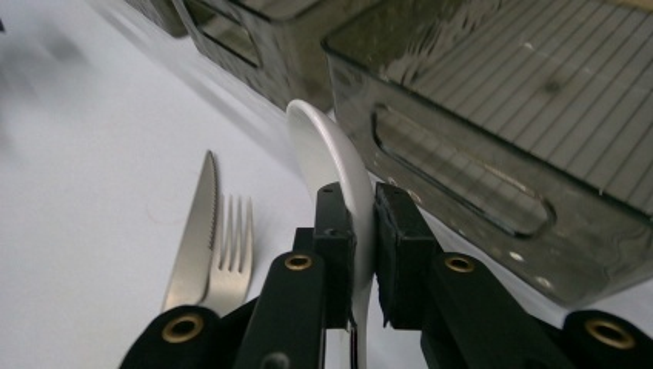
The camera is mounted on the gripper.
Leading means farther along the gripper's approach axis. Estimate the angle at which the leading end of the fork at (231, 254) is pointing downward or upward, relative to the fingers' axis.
40 degrees upward
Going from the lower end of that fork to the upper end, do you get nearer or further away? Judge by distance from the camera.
further away
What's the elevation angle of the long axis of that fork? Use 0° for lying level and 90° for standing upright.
0 degrees
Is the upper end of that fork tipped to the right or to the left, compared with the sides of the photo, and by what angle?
6 degrees to the right
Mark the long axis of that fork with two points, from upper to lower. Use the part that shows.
(237, 196) and (225, 316)
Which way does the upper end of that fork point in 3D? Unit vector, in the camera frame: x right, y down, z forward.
[-0.05, -0.84, 0.54]
